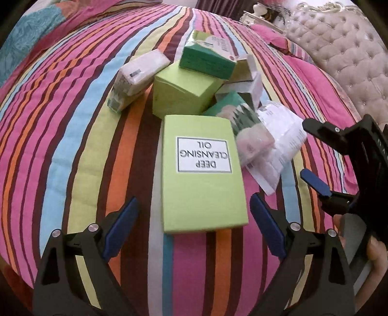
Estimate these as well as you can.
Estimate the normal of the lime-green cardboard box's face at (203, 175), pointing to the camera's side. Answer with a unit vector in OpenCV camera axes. (0.22, -0.42, -0.88)
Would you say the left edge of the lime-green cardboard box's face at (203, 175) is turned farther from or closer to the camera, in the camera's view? Closer
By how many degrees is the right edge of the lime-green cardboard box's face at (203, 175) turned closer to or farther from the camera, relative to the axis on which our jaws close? 12° farther
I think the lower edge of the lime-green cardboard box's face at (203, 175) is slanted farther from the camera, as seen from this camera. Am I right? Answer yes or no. No
